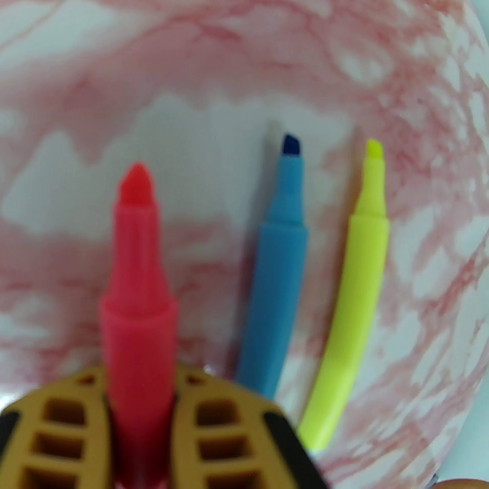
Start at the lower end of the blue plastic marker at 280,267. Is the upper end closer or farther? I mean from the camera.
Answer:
Closer.
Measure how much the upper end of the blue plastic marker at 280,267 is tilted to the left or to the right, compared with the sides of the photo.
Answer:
8 deg right.
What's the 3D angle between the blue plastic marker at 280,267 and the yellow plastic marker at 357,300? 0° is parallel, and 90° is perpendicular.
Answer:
1 deg.
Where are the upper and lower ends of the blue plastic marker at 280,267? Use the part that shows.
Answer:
289,134 and 254,397
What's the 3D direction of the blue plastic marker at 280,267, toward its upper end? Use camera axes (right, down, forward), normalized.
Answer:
x=0.10, y=-0.99, z=-0.08
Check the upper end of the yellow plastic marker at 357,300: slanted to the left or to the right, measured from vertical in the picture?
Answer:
Right.
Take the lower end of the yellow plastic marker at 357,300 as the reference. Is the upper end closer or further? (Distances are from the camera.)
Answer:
Closer.
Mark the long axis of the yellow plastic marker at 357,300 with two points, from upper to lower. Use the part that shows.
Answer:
373,139 and 306,452
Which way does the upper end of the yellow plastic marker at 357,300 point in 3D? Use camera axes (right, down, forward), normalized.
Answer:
x=0.12, y=-0.99, z=-0.09
